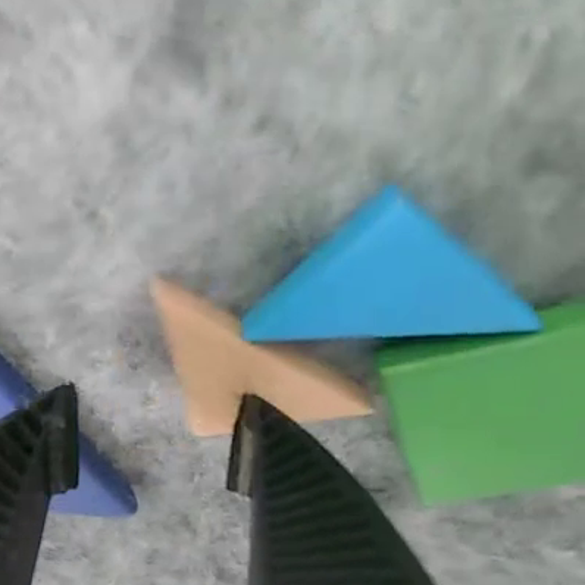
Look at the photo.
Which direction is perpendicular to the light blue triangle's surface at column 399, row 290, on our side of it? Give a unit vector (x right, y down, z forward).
(0.09, 0.55, -0.83)
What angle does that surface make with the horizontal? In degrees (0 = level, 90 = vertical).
3°.
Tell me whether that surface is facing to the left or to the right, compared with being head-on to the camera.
To the right.
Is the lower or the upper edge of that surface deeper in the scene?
The lower edge.
